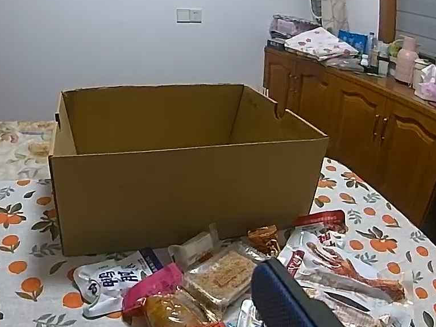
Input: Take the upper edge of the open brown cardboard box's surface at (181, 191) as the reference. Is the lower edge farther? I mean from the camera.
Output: yes
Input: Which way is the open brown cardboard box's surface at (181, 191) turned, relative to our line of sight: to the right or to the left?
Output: to the right
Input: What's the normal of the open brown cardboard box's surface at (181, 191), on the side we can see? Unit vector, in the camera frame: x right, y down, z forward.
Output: (0.36, 0.48, -0.80)
